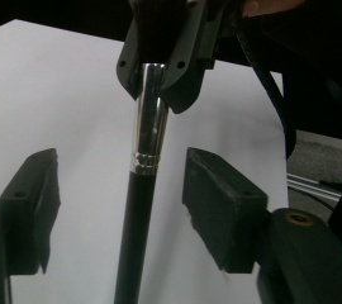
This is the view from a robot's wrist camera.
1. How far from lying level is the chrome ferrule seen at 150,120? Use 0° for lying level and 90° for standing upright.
60°
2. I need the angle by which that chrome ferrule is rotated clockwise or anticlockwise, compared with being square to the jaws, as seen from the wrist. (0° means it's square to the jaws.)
clockwise by 1°
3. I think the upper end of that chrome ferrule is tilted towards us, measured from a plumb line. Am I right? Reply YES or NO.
NO
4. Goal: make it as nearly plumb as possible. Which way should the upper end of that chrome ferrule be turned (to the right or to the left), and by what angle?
turn it right by 10°
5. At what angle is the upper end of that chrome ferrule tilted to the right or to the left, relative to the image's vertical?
right by 4°
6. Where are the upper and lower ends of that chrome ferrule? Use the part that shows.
153,63 and 146,175
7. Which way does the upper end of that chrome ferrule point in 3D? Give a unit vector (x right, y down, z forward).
[0.08, -0.98, -0.20]
